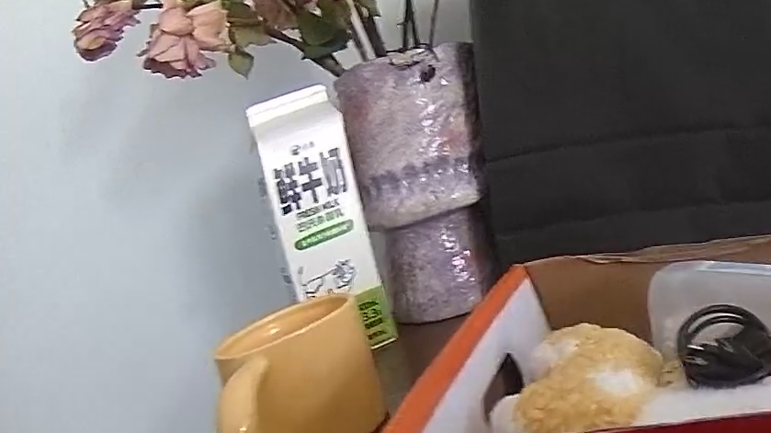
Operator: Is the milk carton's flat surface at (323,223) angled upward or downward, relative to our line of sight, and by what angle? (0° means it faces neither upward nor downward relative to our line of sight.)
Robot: 1 deg up
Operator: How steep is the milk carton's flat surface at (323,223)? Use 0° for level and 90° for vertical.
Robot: 89 deg
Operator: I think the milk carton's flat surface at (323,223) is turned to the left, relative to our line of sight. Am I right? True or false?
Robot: False
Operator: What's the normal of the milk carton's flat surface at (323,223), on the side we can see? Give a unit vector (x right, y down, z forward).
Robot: x=0.28, y=-0.02, z=-0.96
